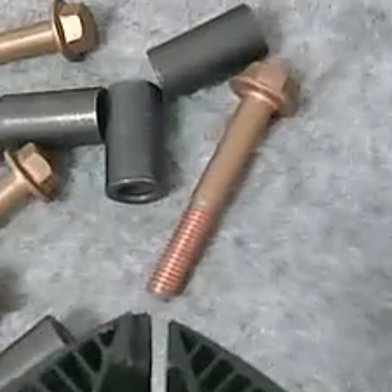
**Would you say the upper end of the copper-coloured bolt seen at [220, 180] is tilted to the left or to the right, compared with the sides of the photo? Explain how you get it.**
Ends: upper [279, 61]; lower [161, 297]
Result: Right

